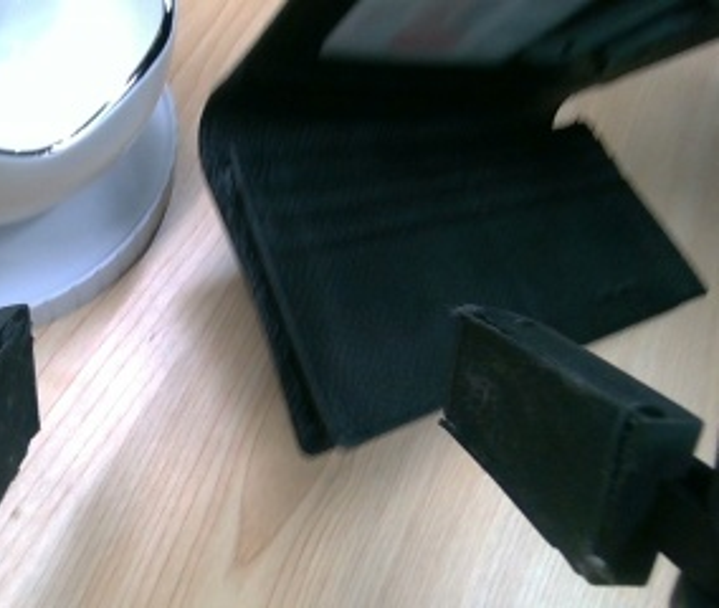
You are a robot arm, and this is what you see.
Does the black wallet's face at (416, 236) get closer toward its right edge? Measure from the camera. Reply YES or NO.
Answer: NO
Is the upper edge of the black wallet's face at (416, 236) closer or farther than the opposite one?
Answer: Farther
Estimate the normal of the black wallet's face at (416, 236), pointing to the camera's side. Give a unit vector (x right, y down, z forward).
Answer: (0.55, -0.32, -0.77)
